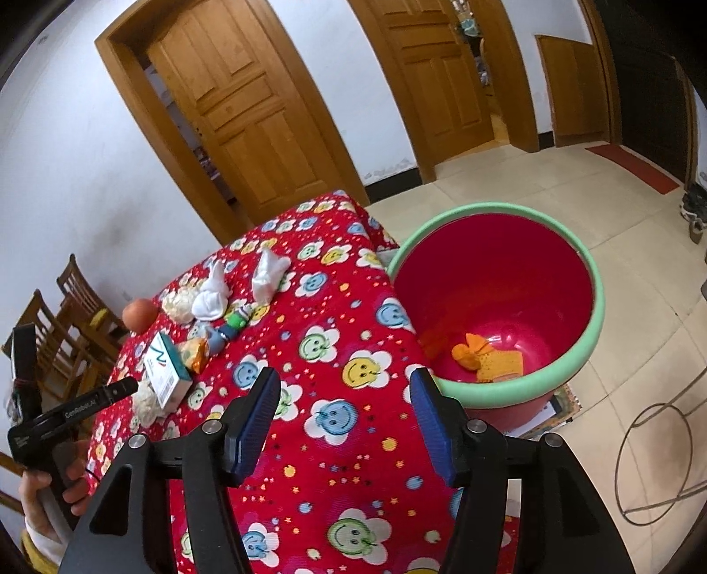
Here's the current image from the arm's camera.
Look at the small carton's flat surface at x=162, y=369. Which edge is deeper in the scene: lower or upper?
the upper edge
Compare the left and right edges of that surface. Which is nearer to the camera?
the right edge
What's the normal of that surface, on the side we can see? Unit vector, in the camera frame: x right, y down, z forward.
x=-0.36, y=-0.41, z=-0.84
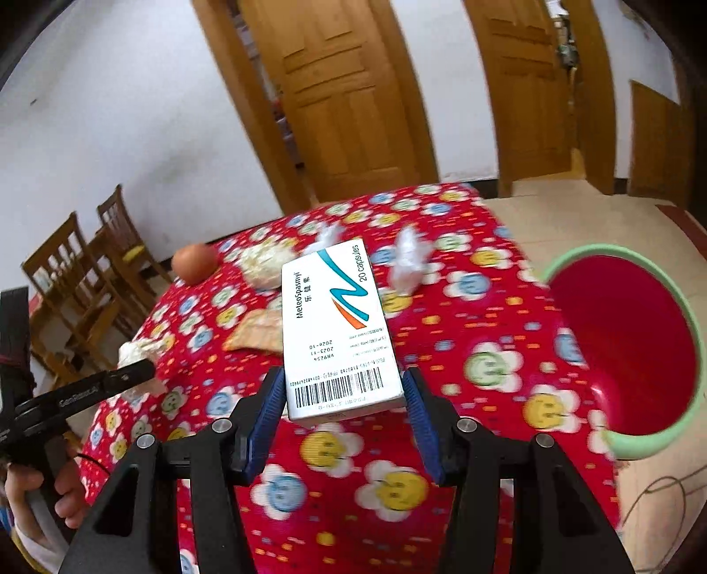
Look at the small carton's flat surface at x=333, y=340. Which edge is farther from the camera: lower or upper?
the upper edge
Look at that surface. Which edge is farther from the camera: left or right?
the left edge
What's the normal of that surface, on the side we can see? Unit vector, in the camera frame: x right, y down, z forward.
x=-0.22, y=-0.58, z=-0.79
